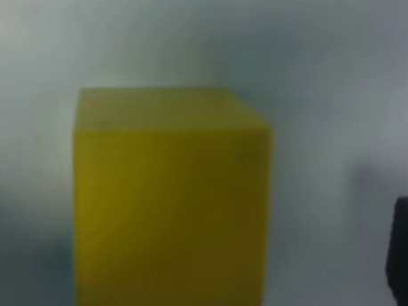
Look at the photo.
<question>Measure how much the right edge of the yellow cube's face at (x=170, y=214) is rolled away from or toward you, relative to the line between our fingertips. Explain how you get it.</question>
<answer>Normal (right, down, forward): (0.26, 0.27, -0.93)
Line between the fingertips: (0.99, 0.00, 0.14)
Result: 7 degrees away</answer>
